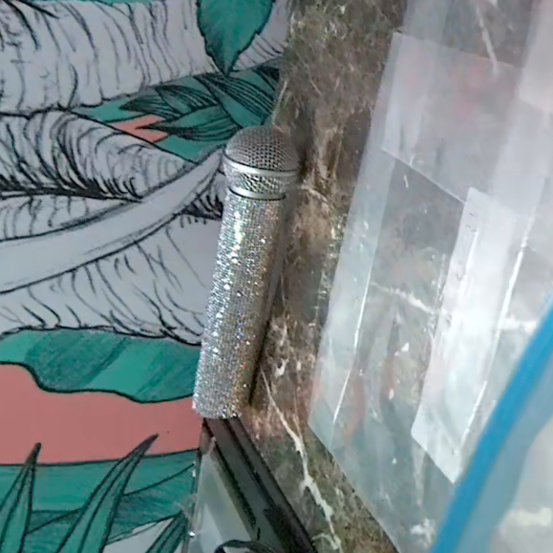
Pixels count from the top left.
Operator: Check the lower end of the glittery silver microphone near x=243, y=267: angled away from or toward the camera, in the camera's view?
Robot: Away from the camera.
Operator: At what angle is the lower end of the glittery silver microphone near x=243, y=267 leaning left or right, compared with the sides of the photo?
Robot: 9° left.
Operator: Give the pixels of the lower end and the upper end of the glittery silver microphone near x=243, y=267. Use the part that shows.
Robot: x=218, y=417 and x=266, y=125
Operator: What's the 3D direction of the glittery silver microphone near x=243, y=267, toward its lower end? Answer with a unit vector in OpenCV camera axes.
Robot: [-0.12, 0.89, 0.44]
